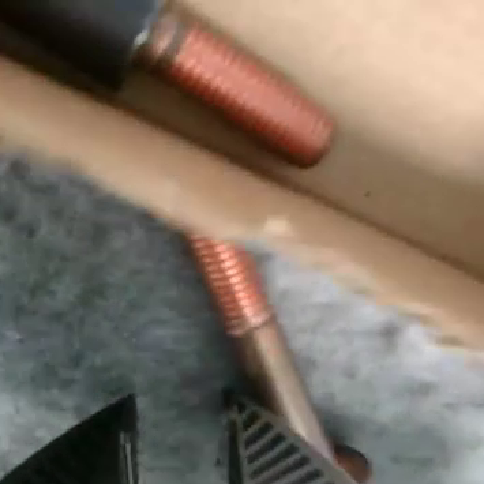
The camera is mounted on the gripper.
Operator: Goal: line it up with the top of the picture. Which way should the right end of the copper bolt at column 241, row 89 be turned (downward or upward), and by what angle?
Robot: turn it up by 34°
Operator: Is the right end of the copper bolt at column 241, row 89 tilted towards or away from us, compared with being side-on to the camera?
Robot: away
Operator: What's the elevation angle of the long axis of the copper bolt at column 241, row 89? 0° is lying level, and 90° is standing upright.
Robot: 4°
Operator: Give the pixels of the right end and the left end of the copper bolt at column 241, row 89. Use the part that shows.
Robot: column 328, row 149 and column 151, row 28
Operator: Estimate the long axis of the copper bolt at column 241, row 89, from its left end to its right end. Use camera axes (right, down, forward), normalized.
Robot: (0.81, 0.48, 0.34)
